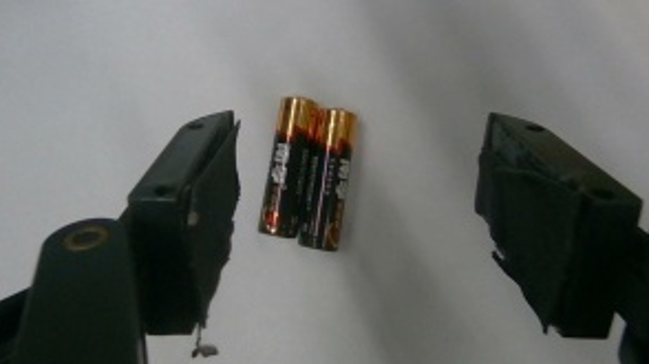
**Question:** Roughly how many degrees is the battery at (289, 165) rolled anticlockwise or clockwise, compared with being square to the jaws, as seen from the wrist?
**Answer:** Clockwise by 9 degrees

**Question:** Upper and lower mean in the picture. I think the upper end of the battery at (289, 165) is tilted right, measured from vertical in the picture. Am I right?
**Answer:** Yes

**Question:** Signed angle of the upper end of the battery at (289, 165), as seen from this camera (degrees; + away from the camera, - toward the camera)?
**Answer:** 3

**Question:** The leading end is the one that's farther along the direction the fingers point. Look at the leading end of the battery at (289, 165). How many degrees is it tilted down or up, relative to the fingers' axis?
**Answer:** Up by 64 degrees

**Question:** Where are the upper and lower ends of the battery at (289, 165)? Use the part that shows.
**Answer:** (300, 97) and (278, 236)

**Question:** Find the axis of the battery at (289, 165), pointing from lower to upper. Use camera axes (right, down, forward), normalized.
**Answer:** [0.15, -0.99, 0.03]

